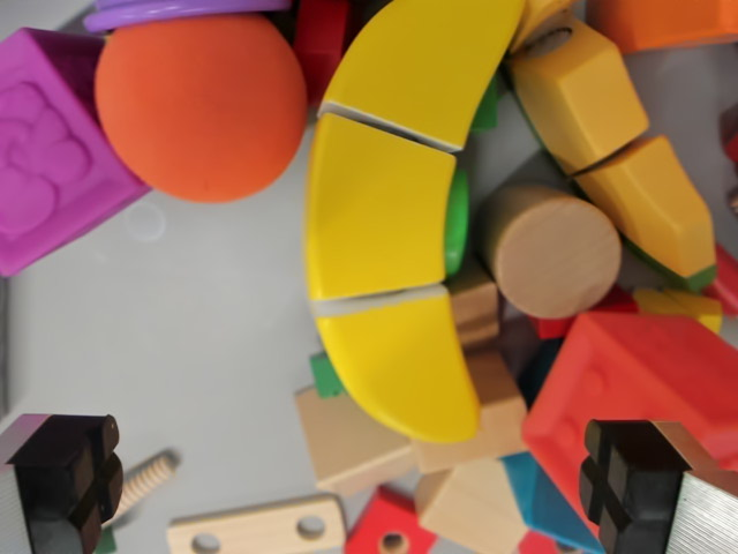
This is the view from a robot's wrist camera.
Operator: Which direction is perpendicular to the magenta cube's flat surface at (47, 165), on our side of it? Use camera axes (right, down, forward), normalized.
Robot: (0.02, 0.25, -0.97)
